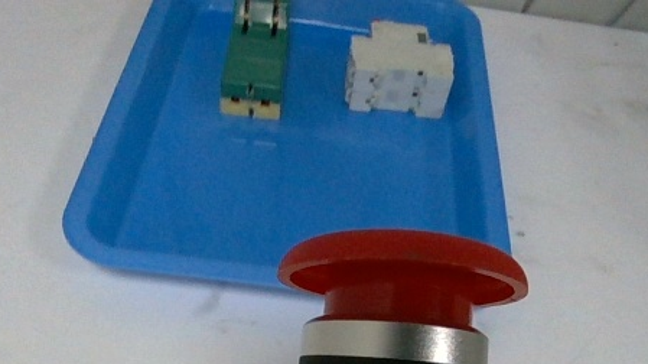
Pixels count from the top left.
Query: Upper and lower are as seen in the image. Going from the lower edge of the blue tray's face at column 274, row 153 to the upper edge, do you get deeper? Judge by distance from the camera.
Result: yep
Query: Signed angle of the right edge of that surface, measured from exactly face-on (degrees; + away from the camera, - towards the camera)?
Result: 6
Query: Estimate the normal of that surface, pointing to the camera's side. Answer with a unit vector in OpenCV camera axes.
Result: x=0.13, y=-0.71, z=-0.69
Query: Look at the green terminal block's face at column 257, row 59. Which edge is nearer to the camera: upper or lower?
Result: lower
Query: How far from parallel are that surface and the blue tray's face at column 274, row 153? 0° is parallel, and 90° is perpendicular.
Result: 3°
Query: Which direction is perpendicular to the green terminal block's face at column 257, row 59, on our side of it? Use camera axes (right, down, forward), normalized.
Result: x=0.10, y=-0.68, z=-0.73
